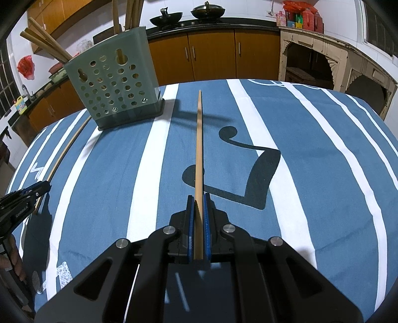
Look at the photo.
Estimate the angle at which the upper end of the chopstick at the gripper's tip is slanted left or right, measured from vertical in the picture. 0°
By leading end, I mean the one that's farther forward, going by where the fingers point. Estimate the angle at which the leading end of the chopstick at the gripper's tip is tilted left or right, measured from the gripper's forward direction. 0°
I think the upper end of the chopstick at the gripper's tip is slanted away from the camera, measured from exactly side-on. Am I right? Yes
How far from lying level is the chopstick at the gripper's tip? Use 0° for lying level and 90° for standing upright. 3°
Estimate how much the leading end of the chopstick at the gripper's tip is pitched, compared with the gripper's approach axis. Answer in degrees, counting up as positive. 32
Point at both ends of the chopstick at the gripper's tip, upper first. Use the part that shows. column 199, row 90 and column 199, row 259
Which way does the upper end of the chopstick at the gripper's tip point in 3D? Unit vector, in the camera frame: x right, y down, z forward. [0.00, -0.73, 0.68]
